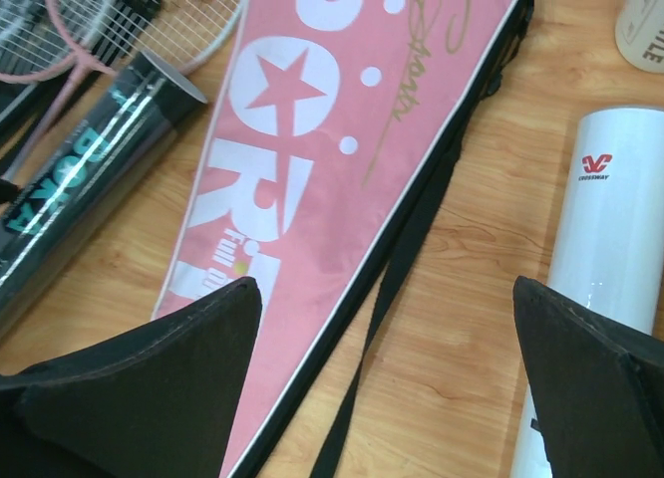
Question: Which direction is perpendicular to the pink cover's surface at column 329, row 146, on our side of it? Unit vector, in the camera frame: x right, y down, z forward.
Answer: (-0.36, -0.11, -0.93)

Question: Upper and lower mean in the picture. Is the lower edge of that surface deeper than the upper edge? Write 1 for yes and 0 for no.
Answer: 0

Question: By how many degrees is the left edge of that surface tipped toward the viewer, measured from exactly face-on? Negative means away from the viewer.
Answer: -22

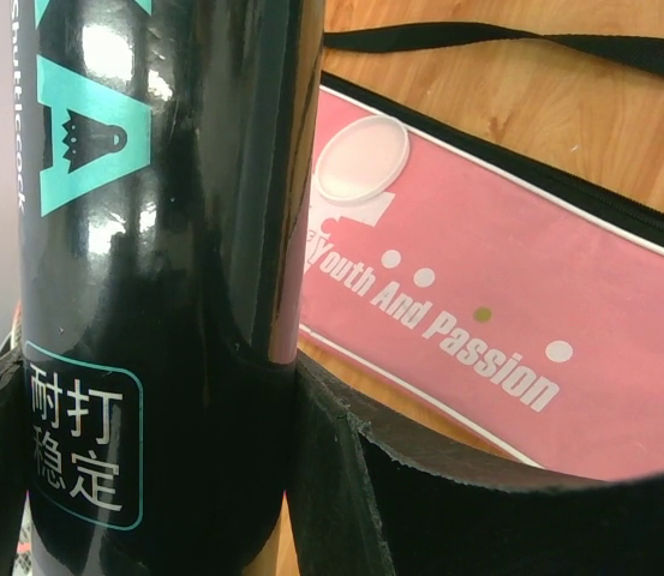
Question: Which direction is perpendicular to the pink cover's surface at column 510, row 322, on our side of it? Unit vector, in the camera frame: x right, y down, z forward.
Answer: (-0.51, -0.35, -0.79)

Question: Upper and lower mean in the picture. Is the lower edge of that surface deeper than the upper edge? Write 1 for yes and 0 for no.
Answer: 0

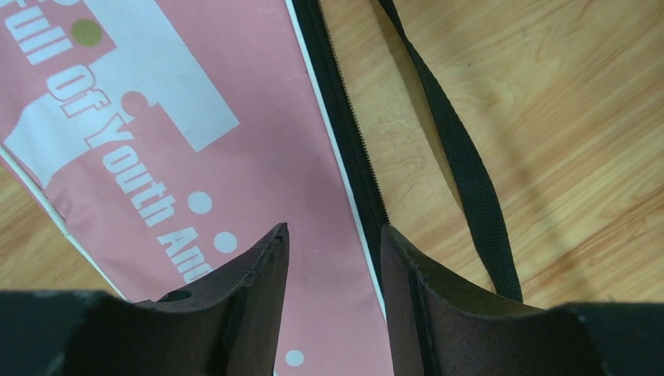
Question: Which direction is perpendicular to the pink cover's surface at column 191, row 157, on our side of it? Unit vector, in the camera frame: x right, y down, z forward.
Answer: (0.09, 0.21, -0.97)

